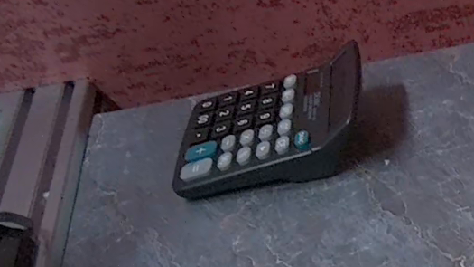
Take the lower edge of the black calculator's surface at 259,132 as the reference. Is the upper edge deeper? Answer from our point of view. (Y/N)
Y

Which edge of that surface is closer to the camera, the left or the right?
The right edge.

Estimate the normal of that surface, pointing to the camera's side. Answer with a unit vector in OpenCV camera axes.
[-0.50, -0.76, -0.42]

